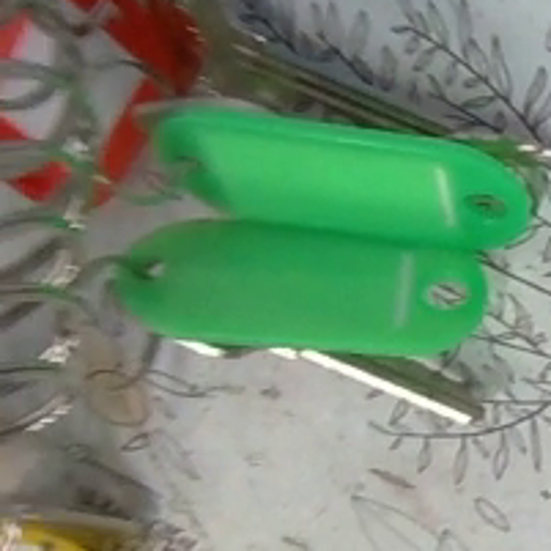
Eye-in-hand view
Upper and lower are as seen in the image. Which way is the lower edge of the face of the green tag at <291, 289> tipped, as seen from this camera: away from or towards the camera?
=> towards the camera
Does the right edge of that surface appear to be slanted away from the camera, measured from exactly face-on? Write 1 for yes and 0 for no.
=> 0
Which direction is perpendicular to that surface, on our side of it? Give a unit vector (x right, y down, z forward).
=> x=-0.18, y=-0.40, z=-0.90
